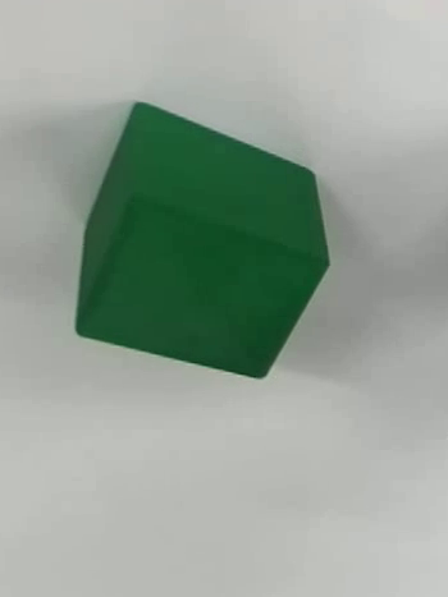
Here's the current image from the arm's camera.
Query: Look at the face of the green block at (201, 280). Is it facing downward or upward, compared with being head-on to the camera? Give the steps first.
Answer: Normal (right, down, forward): (0.03, 0.62, -0.78)
Result: Down.
